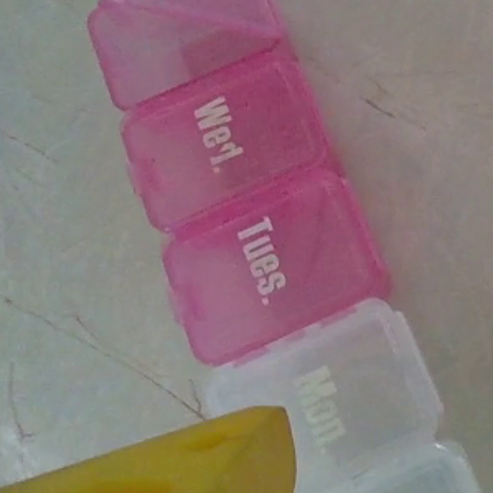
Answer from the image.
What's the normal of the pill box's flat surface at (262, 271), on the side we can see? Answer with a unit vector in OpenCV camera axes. [-0.36, -0.21, -0.91]
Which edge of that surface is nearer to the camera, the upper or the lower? lower
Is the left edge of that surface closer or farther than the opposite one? farther
